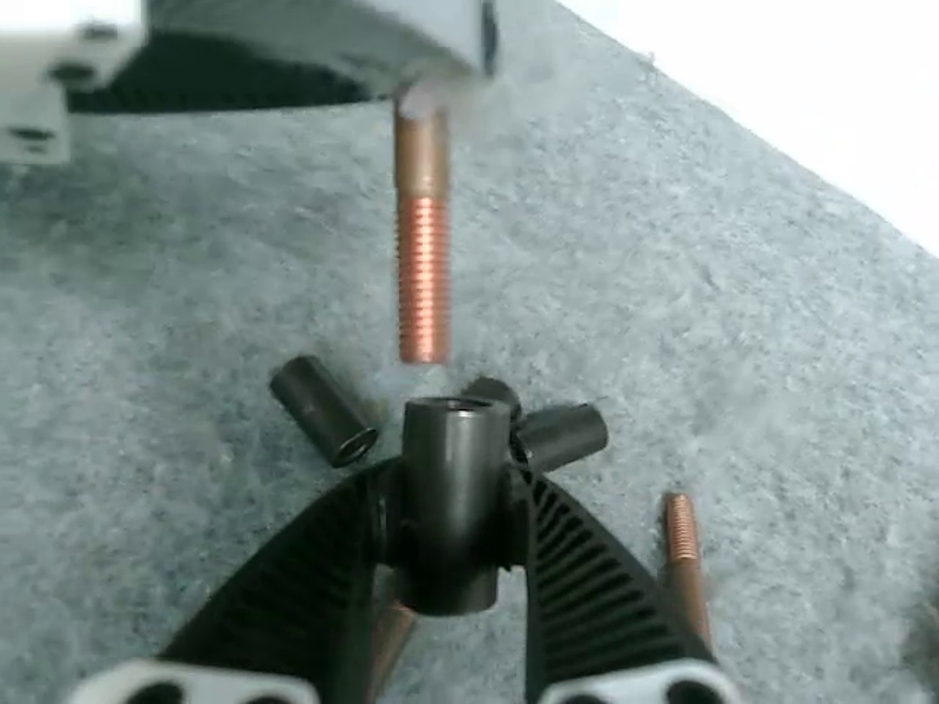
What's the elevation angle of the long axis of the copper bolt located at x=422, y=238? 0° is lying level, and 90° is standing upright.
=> 37 deg.
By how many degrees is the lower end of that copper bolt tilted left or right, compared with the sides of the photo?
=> Right by 1 deg.
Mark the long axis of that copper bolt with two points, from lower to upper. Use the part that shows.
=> x=425, y=363 and x=418, y=103
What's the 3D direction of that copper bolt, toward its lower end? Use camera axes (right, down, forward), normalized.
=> (0.02, 1.00, 0.01)
